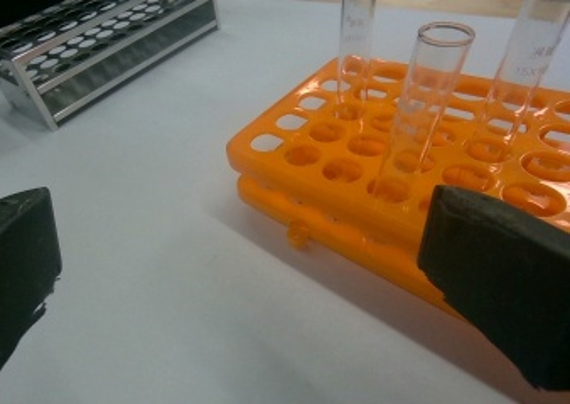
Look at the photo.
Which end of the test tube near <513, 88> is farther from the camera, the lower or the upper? lower
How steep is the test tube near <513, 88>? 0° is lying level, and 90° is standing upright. 84 degrees
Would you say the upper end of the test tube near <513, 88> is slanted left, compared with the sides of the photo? nope
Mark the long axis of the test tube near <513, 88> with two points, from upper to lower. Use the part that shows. <550, 0> and <484, 161>
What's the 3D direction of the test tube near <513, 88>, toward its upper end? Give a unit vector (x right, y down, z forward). (-0.12, -0.63, -0.76)
